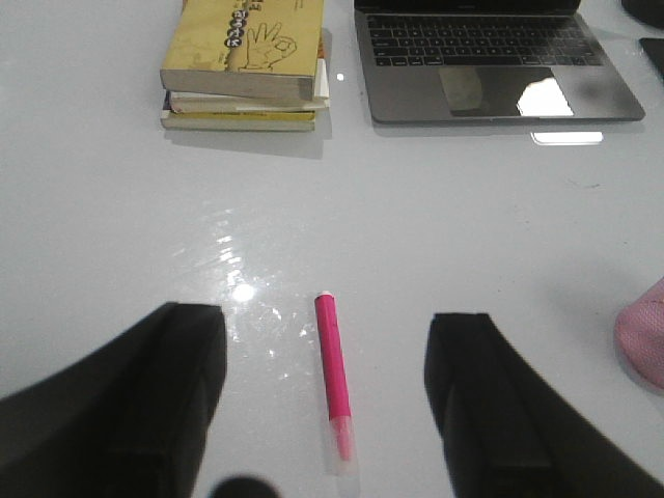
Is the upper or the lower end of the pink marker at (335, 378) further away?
upper

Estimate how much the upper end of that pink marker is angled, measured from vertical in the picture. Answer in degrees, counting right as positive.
-8

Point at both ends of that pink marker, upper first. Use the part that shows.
(323, 293) and (348, 474)

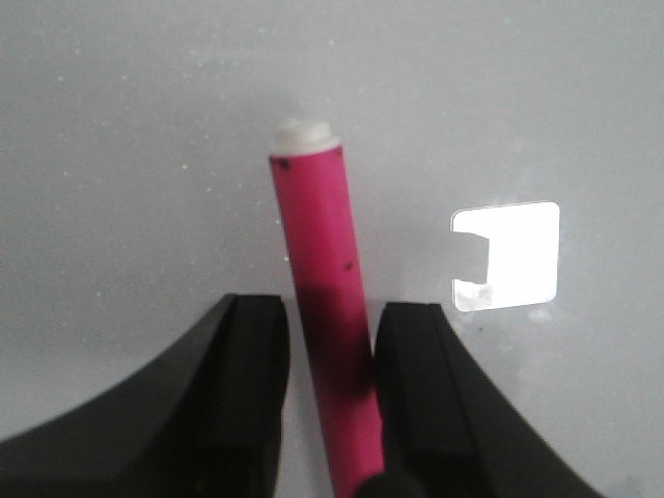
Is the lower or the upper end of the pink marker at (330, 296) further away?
lower

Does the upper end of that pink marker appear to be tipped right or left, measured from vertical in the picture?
left

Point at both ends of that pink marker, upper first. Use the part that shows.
(300, 119) and (363, 495)

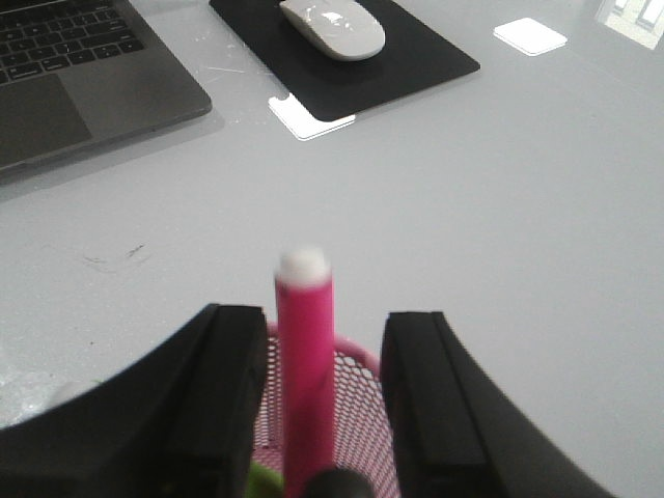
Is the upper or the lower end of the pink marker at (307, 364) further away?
lower

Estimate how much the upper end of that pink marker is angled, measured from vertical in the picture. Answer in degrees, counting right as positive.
-1

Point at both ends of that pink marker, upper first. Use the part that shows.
(304, 248) and (310, 496)

